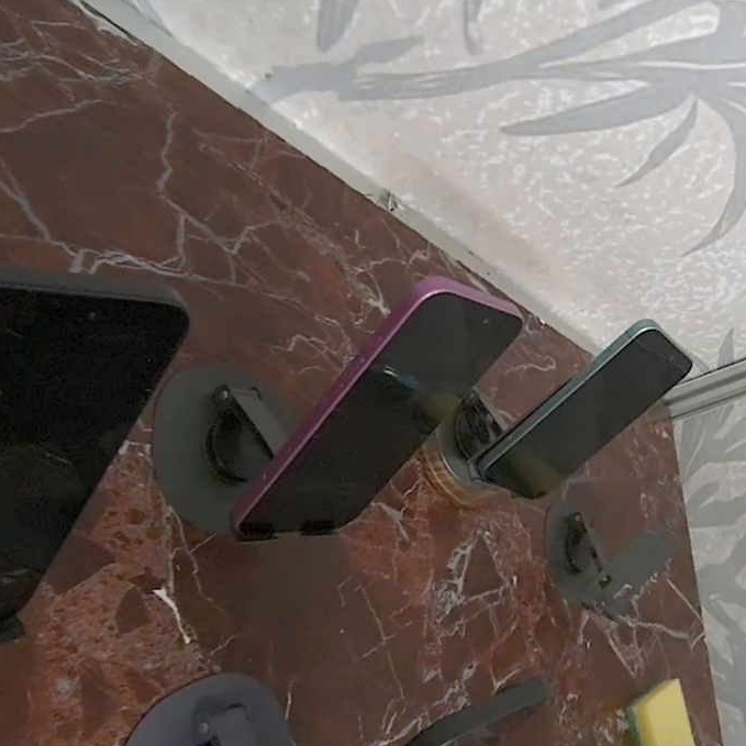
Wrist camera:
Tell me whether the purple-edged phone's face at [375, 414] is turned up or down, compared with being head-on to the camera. down
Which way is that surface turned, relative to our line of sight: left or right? right
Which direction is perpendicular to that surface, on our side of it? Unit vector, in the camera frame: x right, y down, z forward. x=0.42, y=0.72, z=-0.55
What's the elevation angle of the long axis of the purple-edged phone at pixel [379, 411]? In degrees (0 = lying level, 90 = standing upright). 65 deg
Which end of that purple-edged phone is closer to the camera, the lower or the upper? the upper end
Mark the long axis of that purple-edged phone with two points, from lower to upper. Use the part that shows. [257, 552] and [491, 282]
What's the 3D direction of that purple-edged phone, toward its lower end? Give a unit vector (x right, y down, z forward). x=-0.59, y=0.68, z=0.43
